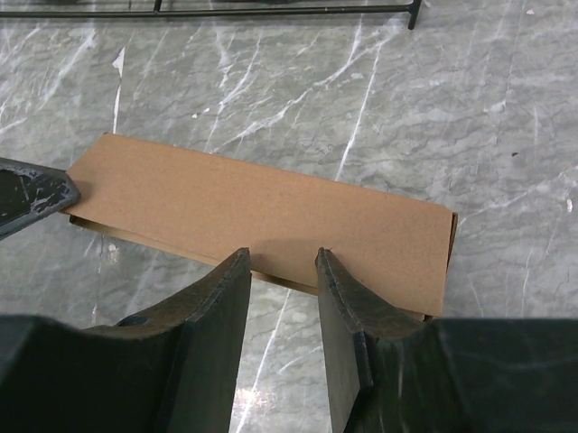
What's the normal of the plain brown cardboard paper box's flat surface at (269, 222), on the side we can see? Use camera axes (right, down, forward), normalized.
(-0.06, -0.38, -0.92)

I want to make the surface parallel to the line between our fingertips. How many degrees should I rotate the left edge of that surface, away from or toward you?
turn it 2° toward me

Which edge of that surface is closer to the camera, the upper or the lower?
lower

